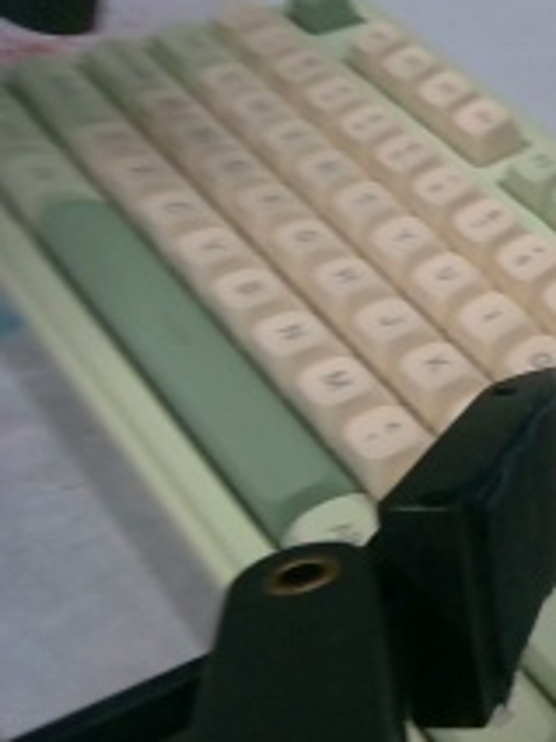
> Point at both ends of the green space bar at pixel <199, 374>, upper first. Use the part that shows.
<53, 204> and <320, 518>
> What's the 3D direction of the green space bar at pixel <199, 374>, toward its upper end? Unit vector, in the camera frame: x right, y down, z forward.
(-0.44, -0.57, 0.69)
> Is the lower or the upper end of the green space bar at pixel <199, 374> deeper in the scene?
Upper
